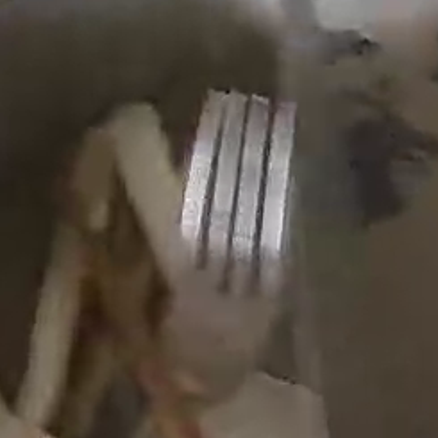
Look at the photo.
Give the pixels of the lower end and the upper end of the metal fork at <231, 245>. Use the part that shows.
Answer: <217, 398> and <252, 94>
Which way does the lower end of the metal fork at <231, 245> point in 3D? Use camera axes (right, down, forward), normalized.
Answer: [-0.12, 0.98, -0.16]
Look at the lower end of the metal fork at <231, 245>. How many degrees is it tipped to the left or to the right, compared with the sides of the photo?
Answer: 7 degrees to the left
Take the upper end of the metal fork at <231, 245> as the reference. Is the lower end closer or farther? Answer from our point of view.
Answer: Closer
